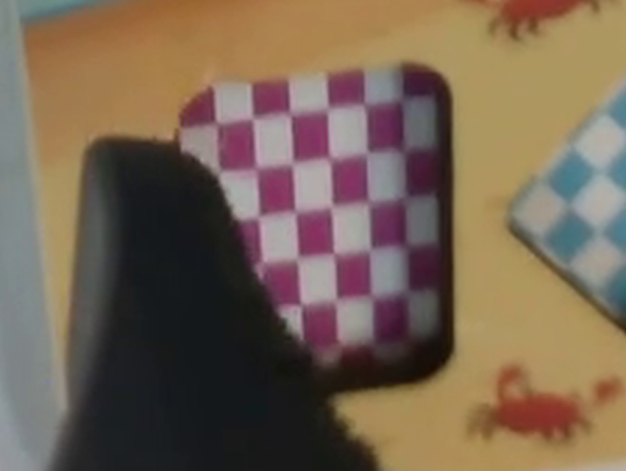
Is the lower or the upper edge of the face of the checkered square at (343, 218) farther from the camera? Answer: The lower edge
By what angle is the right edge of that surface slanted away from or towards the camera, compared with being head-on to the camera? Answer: 18° away from the camera
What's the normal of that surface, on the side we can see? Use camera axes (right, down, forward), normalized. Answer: (0.25, 0.49, -0.84)
